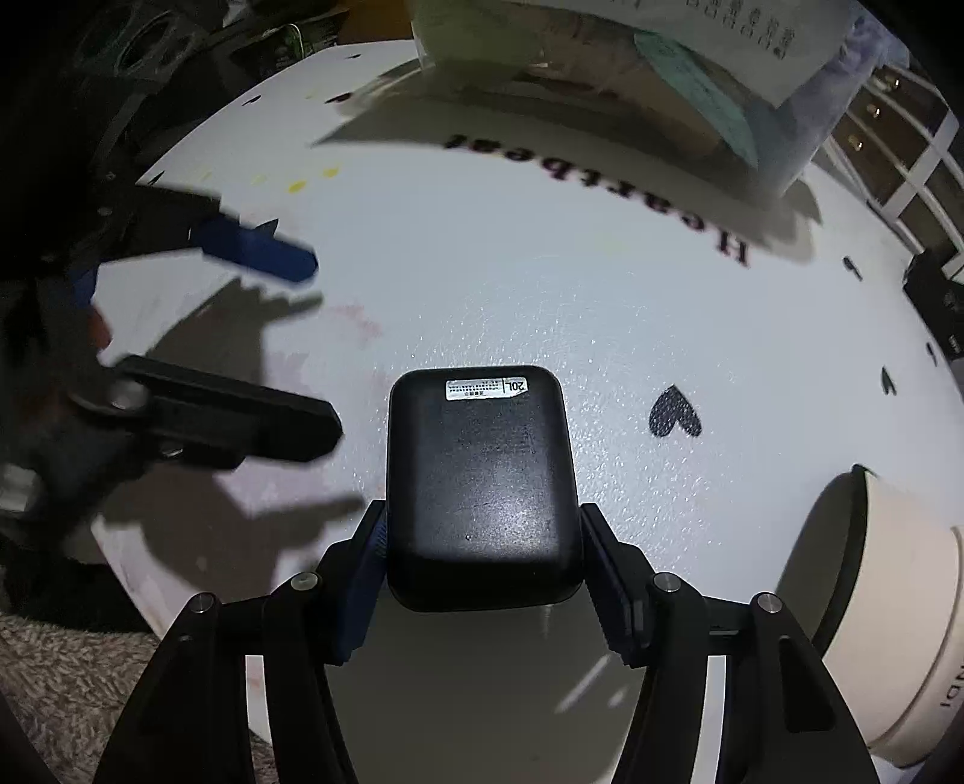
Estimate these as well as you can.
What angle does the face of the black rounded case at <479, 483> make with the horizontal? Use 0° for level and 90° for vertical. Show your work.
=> Normal (right, down, forward): x=0.00, y=-0.48, z=-0.88
Up: x=-0.02, y=-0.39, z=-0.92
Result: 6°
